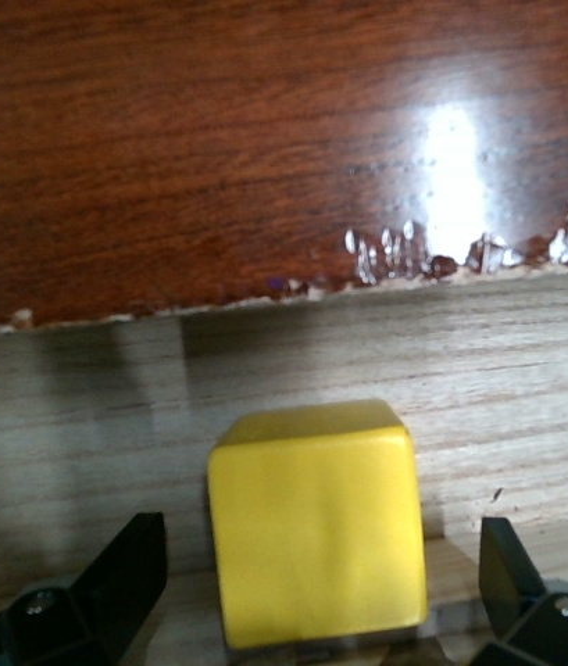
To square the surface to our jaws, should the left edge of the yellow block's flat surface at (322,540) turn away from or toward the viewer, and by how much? turn it away from the viewer by 4°
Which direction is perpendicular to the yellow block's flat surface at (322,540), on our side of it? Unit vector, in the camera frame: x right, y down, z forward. [-0.06, -0.01, -1.00]
